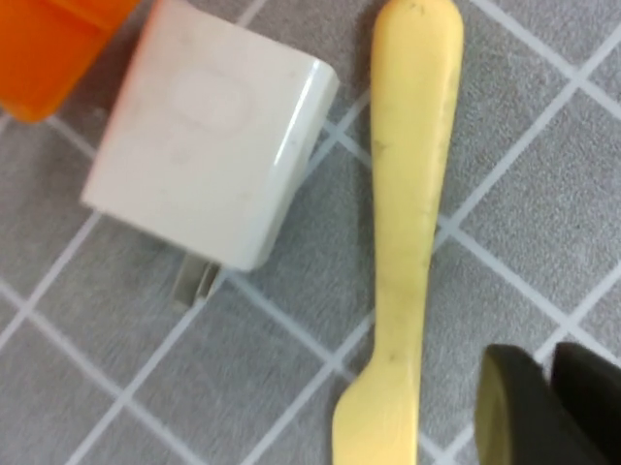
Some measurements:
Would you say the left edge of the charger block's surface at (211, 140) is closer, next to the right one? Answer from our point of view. no
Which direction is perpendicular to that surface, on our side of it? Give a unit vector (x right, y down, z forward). [-0.10, 0.01, -0.99]
